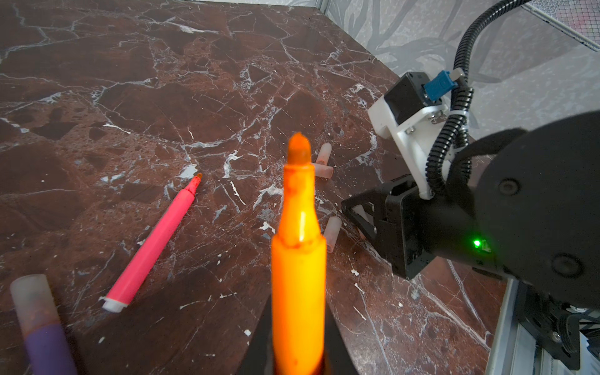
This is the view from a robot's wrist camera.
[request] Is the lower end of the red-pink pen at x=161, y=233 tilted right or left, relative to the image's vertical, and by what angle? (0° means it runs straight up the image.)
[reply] 33 deg left
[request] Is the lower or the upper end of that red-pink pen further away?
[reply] upper
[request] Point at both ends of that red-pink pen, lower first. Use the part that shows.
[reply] x=110, y=311 and x=201, y=173
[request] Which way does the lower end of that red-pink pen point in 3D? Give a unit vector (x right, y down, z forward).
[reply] x=-0.22, y=0.76, z=-0.61
